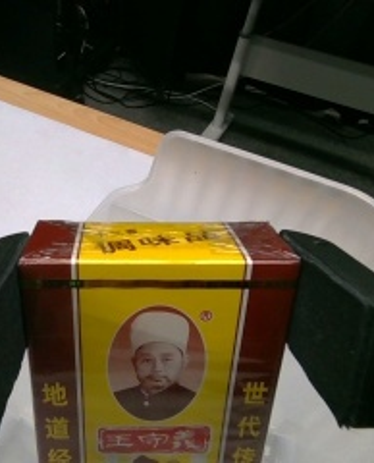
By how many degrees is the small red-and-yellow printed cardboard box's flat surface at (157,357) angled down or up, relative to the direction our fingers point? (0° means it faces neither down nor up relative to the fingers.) down by 3°
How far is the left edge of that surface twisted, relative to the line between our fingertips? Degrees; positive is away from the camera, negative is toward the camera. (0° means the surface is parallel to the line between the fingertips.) 0
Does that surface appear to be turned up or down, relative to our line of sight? down
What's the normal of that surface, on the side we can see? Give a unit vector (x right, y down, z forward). x=0.16, y=0.36, z=-0.92
